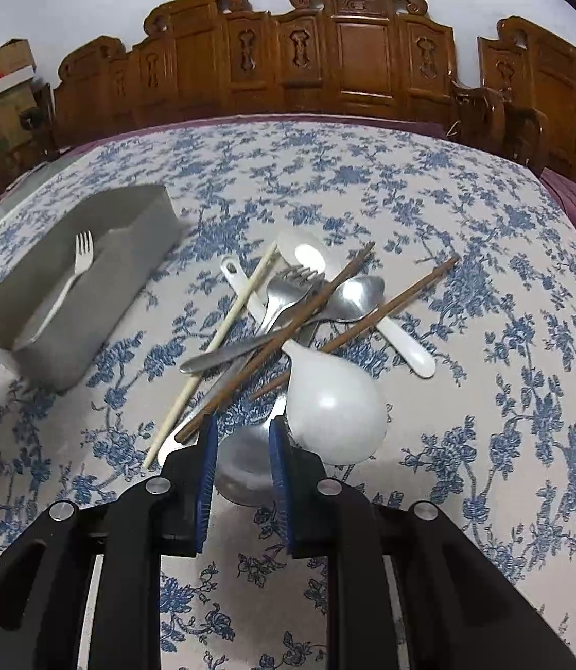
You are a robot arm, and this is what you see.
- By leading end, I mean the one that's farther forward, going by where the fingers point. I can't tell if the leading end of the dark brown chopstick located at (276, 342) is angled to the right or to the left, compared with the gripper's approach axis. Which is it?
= right
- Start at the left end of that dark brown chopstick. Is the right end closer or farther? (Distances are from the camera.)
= farther
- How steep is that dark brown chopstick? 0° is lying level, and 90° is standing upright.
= 2 degrees
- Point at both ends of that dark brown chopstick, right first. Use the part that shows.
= (374, 243) and (176, 440)
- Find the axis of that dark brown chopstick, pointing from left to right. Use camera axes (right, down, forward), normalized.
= [0.64, -0.64, 0.43]
